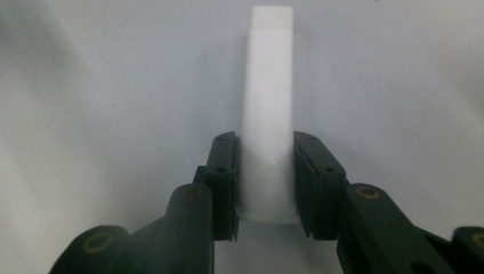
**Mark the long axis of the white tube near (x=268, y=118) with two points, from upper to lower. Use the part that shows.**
(x=273, y=7) and (x=263, y=222)

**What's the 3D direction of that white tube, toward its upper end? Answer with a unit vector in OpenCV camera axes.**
[0.07, -0.97, 0.22]

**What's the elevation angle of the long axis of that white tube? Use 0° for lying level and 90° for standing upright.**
2°.

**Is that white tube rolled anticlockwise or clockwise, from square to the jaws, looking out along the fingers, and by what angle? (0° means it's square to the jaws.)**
Clockwise by 4°.

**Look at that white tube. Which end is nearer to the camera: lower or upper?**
Lower.

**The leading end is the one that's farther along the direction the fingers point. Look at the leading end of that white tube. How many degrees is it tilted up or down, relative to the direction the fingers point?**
Up by 59°.

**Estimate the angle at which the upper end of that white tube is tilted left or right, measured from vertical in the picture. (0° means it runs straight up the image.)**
Right by 3°.

